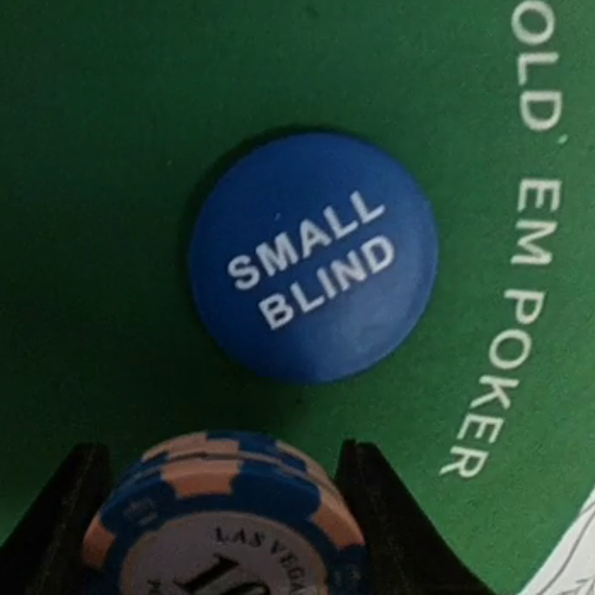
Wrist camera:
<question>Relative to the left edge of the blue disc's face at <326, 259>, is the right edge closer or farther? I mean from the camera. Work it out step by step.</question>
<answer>Normal (right, down, forward): x=0.18, y=0.27, z=-0.95
Result: Farther.</answer>
